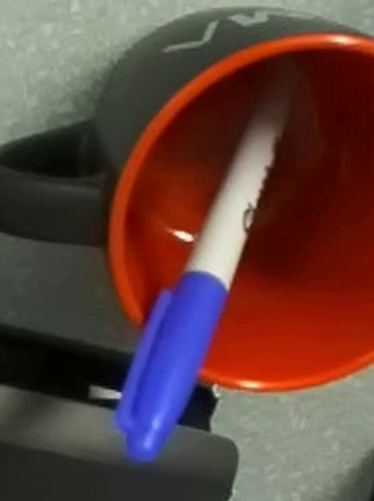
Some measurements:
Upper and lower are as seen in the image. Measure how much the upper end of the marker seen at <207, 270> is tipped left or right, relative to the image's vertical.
23 deg right
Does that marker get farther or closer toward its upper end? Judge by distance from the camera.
farther
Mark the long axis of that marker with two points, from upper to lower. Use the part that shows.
<289, 73> and <129, 457>
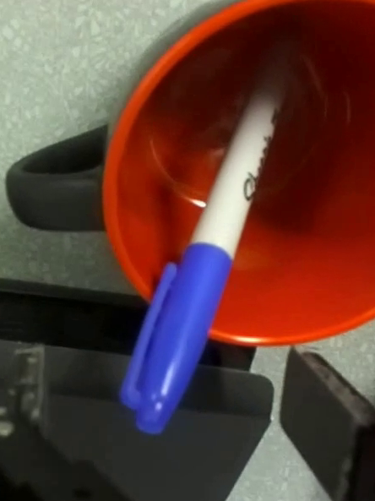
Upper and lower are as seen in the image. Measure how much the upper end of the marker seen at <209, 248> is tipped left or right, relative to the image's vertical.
21 deg right
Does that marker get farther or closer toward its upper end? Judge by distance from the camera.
farther
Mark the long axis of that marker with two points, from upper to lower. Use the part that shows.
<288, 46> and <138, 429>
